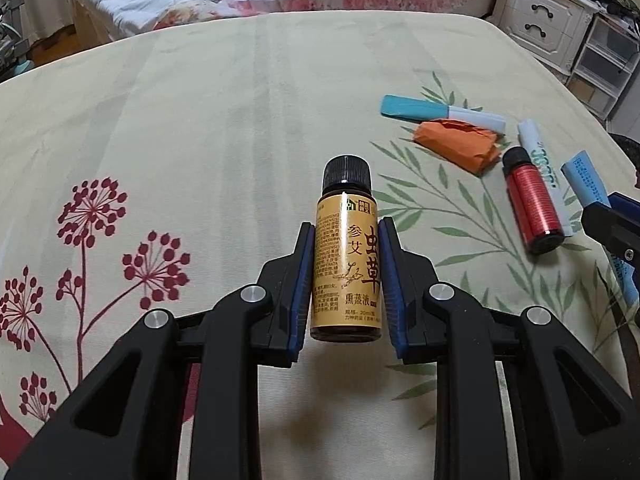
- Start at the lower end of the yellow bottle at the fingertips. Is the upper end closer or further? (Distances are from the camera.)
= further
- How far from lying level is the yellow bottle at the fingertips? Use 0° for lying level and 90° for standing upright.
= 3°
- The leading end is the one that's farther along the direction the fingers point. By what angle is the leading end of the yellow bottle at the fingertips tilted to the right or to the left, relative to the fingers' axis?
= to the left by 2°
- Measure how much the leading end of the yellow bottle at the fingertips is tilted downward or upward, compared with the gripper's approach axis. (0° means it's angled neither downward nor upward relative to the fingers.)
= upward by 33°
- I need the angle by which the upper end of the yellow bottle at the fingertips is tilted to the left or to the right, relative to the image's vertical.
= to the left by 2°
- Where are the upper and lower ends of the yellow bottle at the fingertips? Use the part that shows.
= 342,155 and 348,343
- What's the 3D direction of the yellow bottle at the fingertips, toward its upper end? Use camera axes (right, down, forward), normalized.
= x=0.02, y=-0.90, z=0.44
